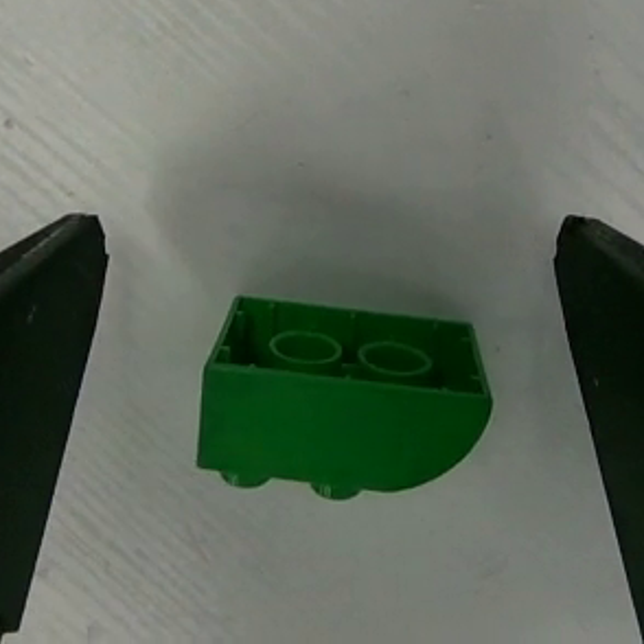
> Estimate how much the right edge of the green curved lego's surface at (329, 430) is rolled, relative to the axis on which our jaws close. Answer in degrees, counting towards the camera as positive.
2
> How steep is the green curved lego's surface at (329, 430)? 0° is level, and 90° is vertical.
1 deg
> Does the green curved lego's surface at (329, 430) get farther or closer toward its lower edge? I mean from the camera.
Farther
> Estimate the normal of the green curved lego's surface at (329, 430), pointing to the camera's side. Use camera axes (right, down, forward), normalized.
x=-0.05, y=0.40, z=-0.92
